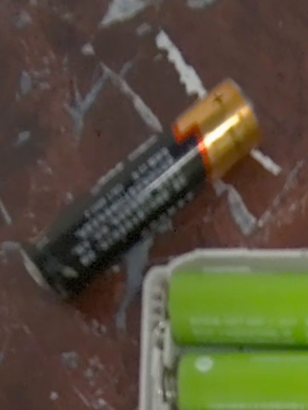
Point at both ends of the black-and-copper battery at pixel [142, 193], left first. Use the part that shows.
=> [38, 281] and [249, 103]
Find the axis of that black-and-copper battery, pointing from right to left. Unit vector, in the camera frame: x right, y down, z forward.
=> (-0.79, 0.61, -0.10)
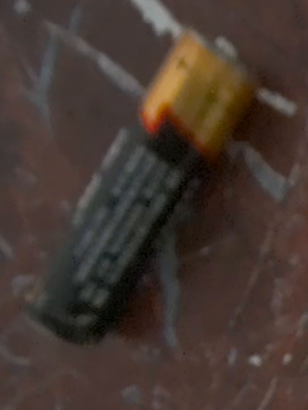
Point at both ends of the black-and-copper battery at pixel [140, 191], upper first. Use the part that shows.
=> [220, 50] and [58, 336]
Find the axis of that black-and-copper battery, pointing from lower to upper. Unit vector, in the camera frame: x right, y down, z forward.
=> (0.48, -0.84, -0.25)
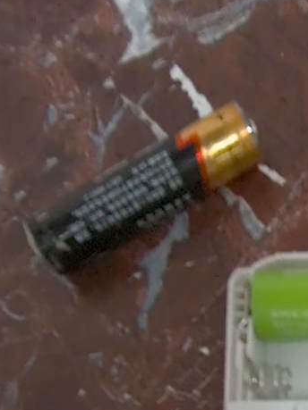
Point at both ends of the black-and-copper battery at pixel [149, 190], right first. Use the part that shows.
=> [254, 127] and [40, 256]
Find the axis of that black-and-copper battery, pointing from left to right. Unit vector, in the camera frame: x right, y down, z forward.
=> (0.85, -0.52, -0.06)
